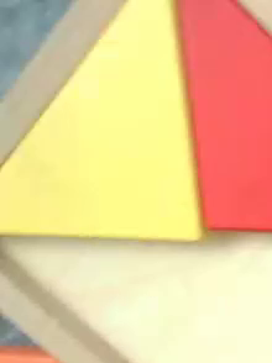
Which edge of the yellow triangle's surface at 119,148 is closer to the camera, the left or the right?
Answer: Right.
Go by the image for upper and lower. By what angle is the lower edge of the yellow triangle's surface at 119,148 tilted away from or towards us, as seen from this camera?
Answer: 2 degrees away.
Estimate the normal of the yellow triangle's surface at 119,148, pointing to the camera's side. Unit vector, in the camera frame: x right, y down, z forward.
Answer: x=-0.48, y=0.07, z=-0.87
